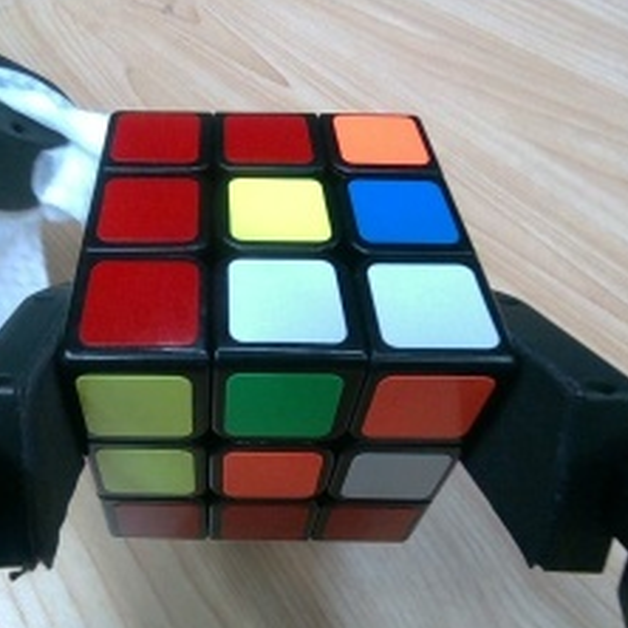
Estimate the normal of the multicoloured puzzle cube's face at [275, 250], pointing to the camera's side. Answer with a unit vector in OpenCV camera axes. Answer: x=0.13, y=-0.64, z=-0.76
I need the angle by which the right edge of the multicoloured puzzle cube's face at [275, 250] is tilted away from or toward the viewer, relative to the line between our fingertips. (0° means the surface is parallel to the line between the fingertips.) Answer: 1 degree toward.
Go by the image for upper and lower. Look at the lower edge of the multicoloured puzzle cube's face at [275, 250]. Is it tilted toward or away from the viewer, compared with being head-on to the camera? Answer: Toward.
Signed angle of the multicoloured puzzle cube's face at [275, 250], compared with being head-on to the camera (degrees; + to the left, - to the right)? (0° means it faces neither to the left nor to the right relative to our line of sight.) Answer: -7
